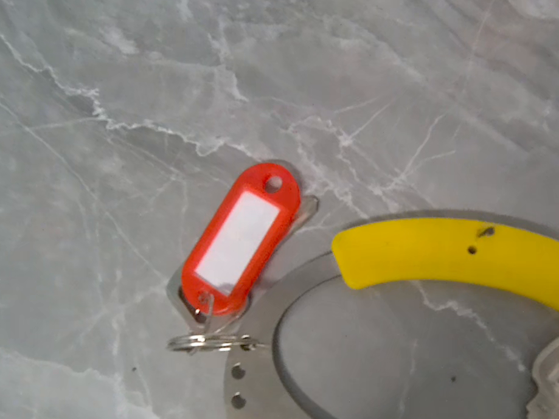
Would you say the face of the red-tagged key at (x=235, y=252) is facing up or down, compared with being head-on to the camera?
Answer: Up
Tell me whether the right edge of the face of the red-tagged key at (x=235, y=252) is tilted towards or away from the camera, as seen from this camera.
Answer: Towards
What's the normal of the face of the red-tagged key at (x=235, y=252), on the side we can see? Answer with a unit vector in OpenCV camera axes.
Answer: [-0.27, -0.37, -0.89]
